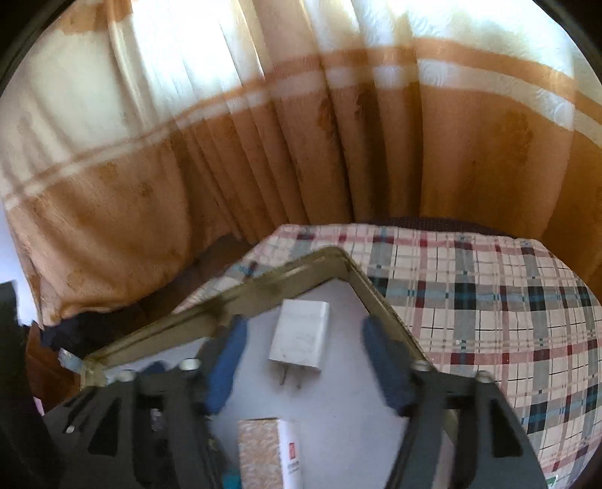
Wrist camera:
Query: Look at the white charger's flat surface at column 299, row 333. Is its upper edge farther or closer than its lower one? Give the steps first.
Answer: Normal (right, down, forward): (-0.25, -0.62, -0.74)
Result: Farther.
